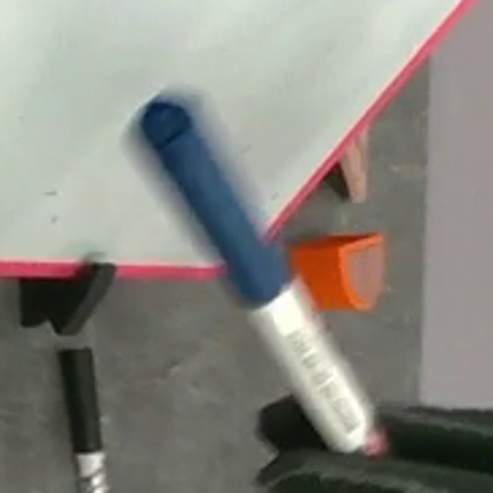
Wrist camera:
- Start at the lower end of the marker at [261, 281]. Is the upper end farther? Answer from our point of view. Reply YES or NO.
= NO
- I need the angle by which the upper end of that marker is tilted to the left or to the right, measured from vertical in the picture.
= left by 31°
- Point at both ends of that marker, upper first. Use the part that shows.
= [153, 101] and [369, 459]
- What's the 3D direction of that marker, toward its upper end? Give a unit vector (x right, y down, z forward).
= (-0.42, -0.69, -0.59)
